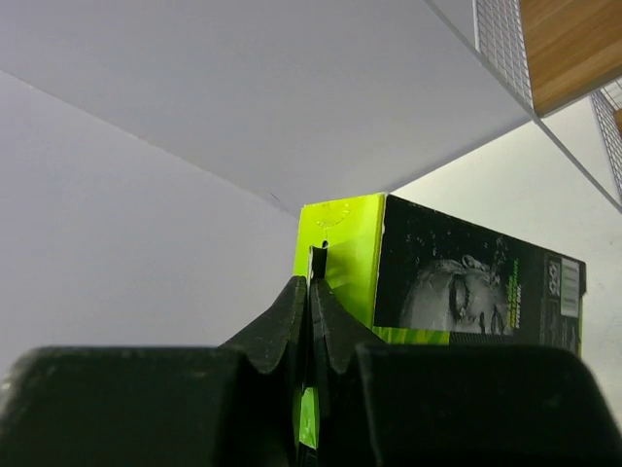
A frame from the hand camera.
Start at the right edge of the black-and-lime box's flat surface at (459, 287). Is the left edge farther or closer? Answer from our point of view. Closer
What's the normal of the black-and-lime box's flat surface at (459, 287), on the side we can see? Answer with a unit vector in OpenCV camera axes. (0.54, -0.09, -0.84)
